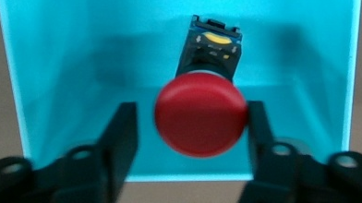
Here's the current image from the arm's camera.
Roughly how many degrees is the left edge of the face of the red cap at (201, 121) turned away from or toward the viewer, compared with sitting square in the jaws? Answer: 2 degrees away
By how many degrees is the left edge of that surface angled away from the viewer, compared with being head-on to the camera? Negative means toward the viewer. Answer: 4
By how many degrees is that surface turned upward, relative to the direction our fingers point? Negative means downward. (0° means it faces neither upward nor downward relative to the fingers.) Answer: -7
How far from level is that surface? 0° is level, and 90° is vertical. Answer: 4 degrees
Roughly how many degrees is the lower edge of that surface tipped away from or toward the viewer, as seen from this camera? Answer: 33 degrees away
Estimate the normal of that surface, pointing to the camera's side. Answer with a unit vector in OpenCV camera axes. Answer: [-0.11, 0.50, -0.86]
